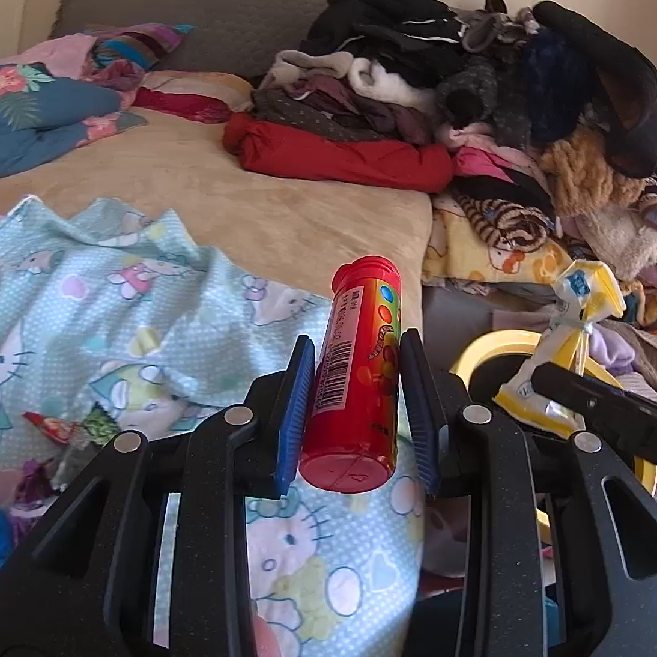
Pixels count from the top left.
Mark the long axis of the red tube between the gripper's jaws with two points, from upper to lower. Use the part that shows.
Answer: x=369, y=255 and x=346, y=494
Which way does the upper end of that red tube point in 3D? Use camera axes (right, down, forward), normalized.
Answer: [0.13, -0.72, 0.68]
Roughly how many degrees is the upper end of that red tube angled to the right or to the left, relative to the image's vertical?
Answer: 5° right
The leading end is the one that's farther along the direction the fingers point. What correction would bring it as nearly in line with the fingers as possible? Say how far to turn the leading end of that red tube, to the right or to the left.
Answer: turn it 6° left
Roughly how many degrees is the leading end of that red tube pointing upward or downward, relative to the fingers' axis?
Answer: 20° up
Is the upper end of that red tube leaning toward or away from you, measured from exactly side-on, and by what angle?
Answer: 41° away
